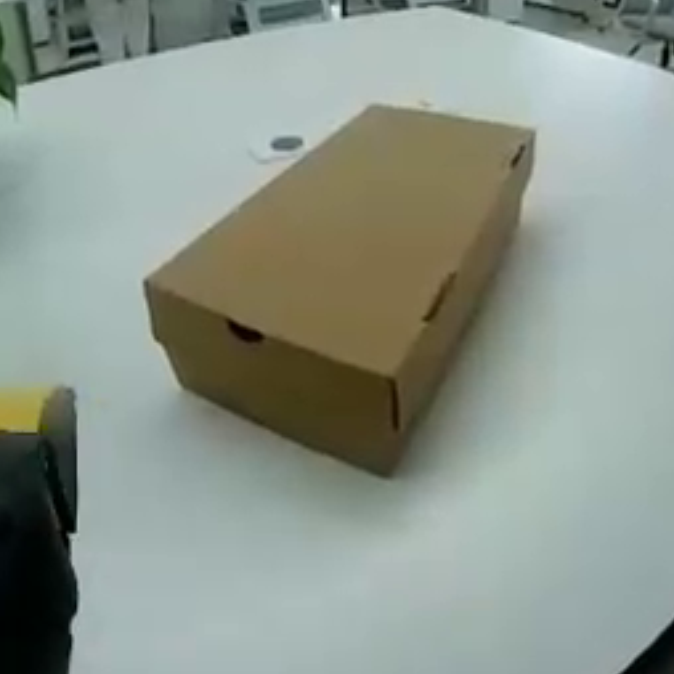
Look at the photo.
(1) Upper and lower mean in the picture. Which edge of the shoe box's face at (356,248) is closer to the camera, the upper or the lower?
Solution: lower
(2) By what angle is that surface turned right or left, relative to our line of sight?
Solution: 5° left
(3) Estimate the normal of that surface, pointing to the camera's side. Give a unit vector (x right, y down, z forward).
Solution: x=-0.07, y=-0.71, z=-0.70
